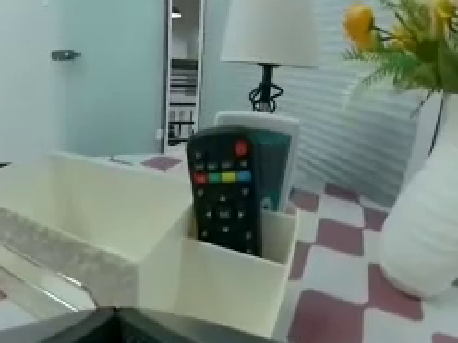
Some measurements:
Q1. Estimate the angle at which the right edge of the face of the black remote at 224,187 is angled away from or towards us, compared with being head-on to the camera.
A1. towards us by 11 degrees

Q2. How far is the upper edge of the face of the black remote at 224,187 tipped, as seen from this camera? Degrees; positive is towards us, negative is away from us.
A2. 16

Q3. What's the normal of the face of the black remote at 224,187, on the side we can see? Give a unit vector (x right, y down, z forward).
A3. x=-0.17, y=0.22, z=-0.96

